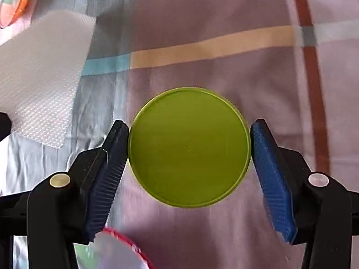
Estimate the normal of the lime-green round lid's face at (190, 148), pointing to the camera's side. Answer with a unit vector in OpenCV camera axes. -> x=-0.13, y=-0.03, z=-0.99
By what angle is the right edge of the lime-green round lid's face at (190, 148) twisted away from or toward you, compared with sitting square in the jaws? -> 5° toward me
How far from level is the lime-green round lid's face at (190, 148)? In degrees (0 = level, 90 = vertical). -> 16°
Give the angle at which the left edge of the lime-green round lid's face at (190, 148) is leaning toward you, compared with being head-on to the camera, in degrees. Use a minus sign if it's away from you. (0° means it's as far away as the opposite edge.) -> -5
